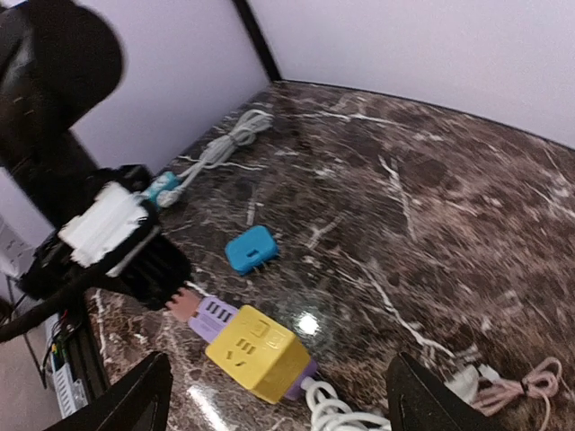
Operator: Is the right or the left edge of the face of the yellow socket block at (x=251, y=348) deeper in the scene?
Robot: The left edge
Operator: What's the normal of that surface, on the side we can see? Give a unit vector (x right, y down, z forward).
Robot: (-0.30, -0.69, -0.66)
